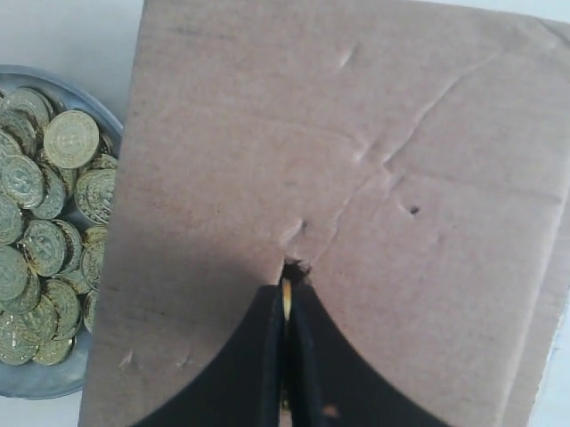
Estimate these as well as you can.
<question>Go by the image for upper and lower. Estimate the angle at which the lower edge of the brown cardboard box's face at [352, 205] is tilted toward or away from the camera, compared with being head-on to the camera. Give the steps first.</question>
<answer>Normal (right, down, forward): x=-0.21, y=0.13, z=-0.97
Result: 6 deg away from the camera</answer>
